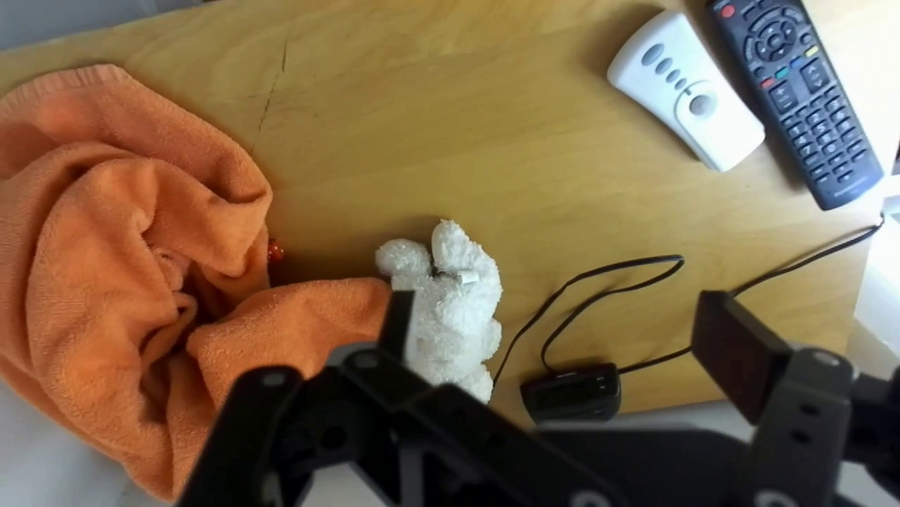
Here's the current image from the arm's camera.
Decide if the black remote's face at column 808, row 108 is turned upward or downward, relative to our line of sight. Downward
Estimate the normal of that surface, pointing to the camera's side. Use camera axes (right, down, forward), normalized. x=0.00, y=0.51, z=-0.86
